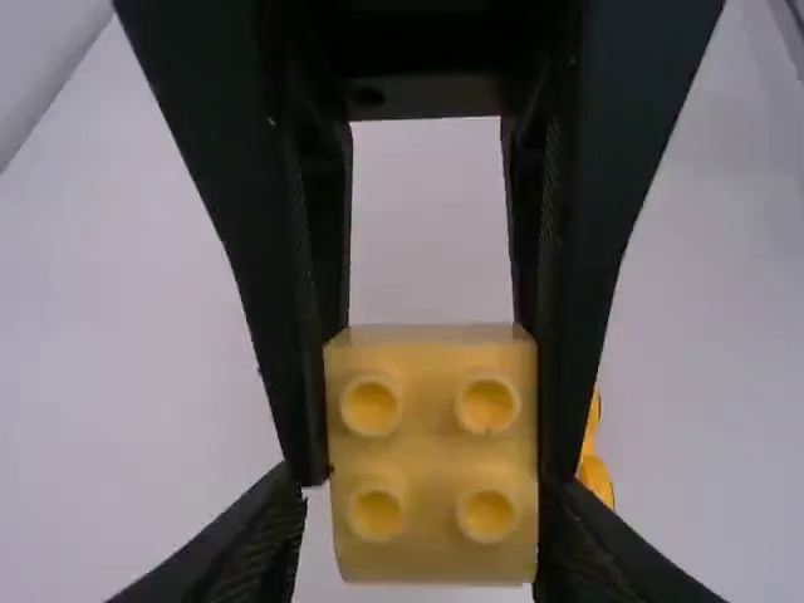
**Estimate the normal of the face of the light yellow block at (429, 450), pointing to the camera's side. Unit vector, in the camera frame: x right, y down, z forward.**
[-0.04, 0.07, -1.00]

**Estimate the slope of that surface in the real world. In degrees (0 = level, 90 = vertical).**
34°.

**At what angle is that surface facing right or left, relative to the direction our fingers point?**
Left by 1°.

